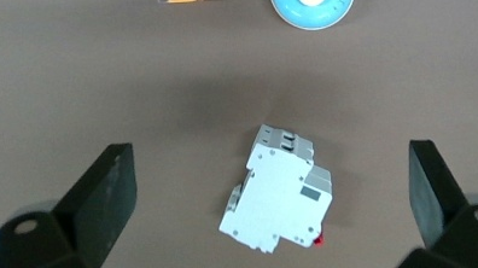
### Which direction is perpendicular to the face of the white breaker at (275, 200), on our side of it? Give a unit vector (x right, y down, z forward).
x=-0.14, y=0.37, z=-0.92

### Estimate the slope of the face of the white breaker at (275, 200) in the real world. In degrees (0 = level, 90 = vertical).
2°

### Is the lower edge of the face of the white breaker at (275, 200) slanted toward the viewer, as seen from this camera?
No

